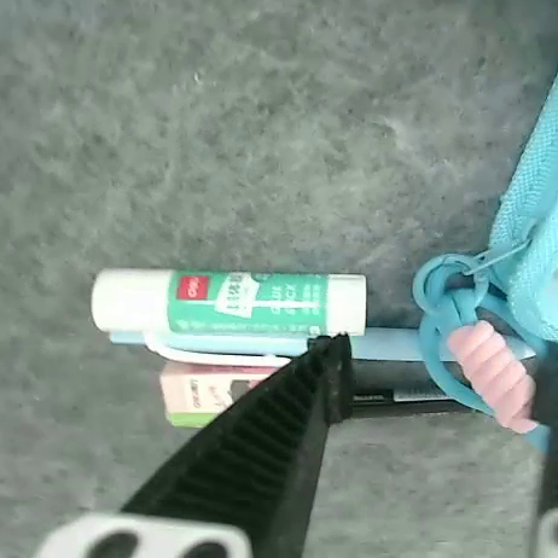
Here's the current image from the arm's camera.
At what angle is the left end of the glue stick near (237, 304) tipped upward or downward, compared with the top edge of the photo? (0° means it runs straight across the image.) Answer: up by 1°
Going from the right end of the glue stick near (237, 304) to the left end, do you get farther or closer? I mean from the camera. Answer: farther
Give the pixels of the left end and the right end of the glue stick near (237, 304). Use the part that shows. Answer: (91, 301) and (364, 306)
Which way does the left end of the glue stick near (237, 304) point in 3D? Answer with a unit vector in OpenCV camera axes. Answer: [-0.99, -0.02, 0.12]
